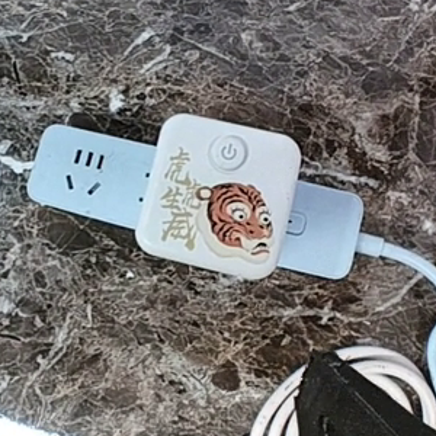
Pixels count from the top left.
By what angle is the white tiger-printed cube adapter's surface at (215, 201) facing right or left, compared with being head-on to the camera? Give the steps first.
Normal (right, down, forward): (0.01, -0.06, -1.00)
Result: 0 deg.
